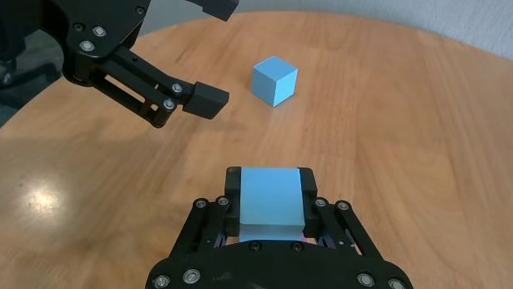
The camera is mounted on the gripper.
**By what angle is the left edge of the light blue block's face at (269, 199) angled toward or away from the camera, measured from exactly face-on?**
4° toward the camera.

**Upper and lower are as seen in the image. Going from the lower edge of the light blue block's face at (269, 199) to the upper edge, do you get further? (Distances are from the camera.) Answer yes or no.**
Yes.

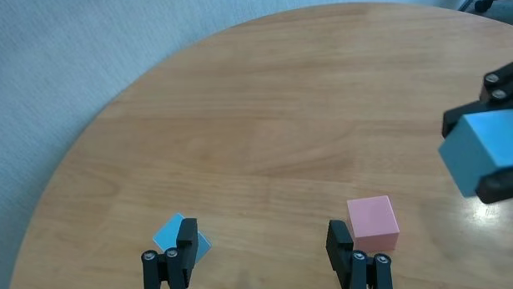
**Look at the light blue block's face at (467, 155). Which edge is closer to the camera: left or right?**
The right edge.

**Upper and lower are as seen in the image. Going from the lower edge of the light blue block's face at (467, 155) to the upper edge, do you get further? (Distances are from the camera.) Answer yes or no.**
No.

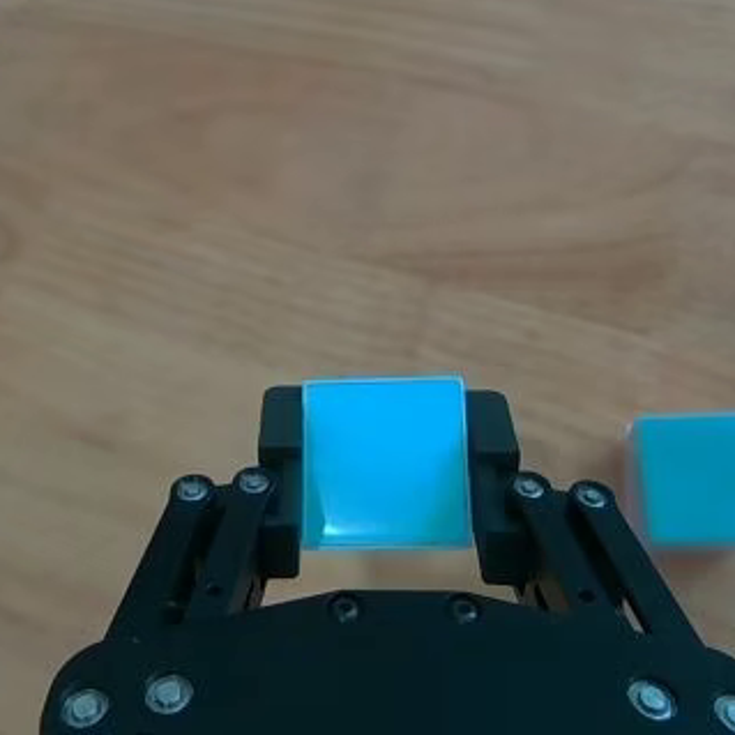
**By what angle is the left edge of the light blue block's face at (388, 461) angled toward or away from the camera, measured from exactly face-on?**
3° away from the camera.

